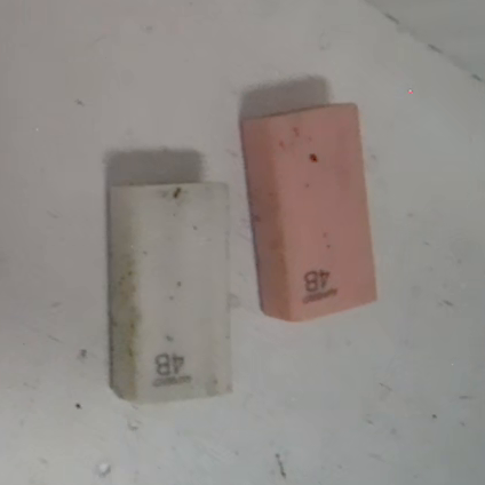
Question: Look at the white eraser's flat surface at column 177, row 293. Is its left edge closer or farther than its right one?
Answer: Closer

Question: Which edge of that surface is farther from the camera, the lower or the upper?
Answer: Lower

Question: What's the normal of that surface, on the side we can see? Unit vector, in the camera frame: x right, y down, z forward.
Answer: (0.67, 0.08, -0.74)

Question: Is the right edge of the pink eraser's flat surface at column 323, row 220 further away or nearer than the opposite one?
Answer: Further away

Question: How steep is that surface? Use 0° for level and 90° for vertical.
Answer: 1 degree

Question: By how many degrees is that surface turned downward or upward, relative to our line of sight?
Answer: Down by 5 degrees

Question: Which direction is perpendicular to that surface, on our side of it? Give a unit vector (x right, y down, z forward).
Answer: (0.67, 0.08, -0.74)

